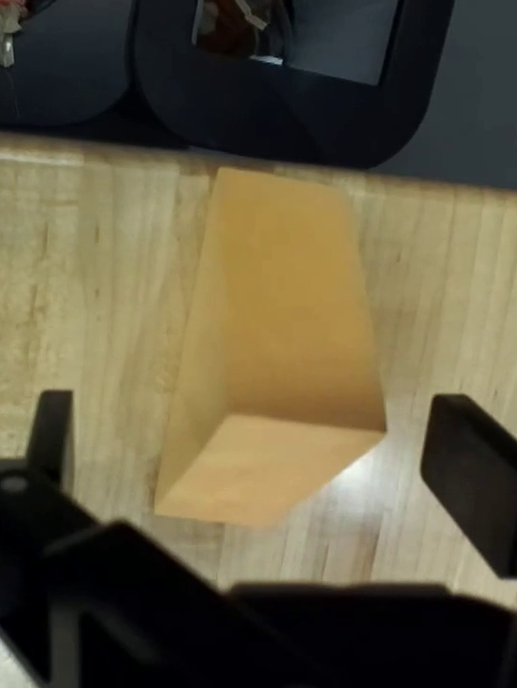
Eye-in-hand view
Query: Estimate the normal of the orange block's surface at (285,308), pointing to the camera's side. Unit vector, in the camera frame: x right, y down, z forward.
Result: [0.30, -0.50, -0.81]
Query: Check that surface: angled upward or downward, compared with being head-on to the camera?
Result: Up.
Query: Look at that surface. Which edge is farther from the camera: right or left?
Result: Right.
